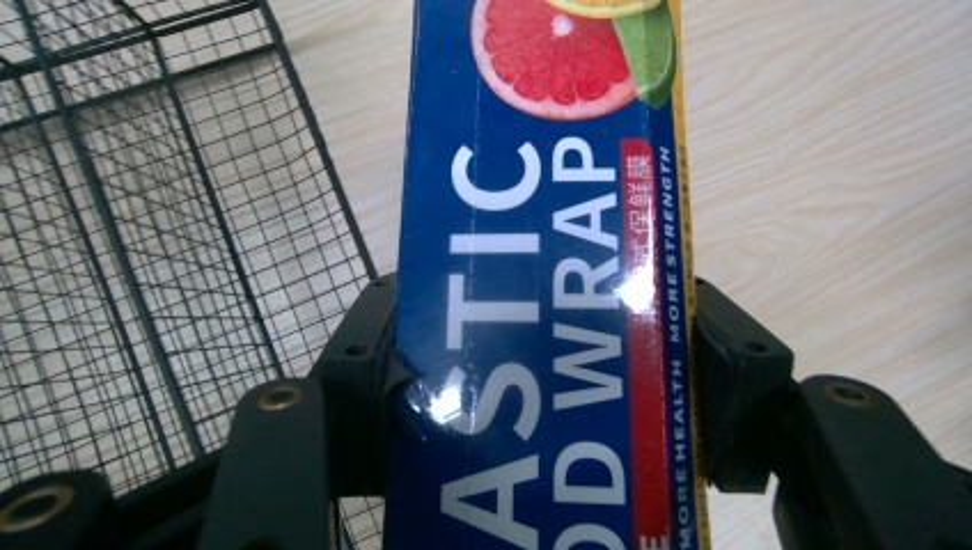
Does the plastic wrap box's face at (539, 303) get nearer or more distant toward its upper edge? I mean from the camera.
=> more distant
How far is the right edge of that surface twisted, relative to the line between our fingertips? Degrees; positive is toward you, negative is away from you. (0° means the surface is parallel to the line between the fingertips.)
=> 4
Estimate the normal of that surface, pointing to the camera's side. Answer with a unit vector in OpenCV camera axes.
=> x=-0.07, y=-0.20, z=-0.98
